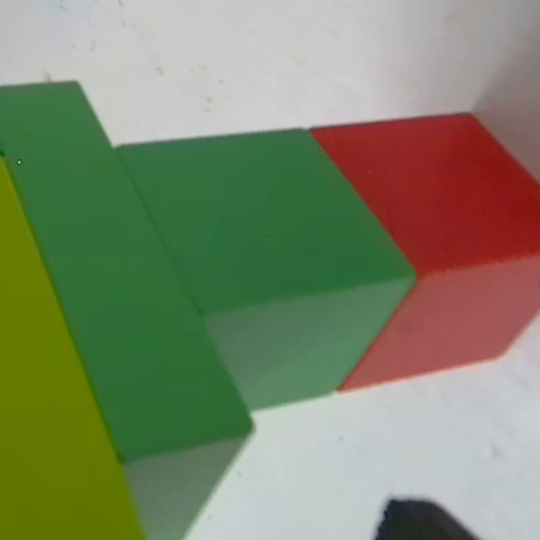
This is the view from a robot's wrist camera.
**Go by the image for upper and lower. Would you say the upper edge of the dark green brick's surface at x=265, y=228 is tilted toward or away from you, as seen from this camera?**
away

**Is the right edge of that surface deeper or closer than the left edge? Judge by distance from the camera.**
deeper

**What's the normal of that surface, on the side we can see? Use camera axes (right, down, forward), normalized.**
x=0.36, y=-0.63, z=-0.69

